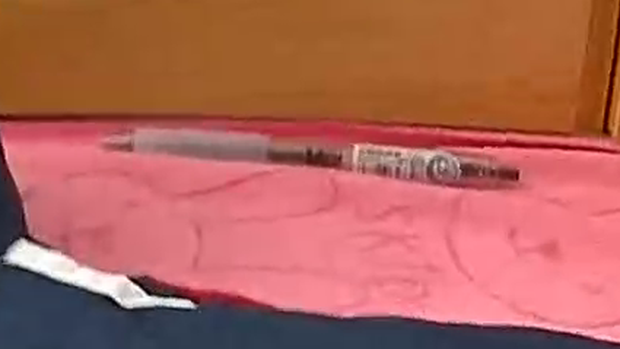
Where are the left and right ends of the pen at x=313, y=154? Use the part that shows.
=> x=104, y=135 and x=520, y=177
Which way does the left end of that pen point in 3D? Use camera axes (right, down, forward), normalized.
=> x=-0.99, y=-0.10, z=0.08
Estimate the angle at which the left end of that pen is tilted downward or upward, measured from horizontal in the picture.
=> 6 deg up
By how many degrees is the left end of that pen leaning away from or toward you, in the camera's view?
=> 5 deg away
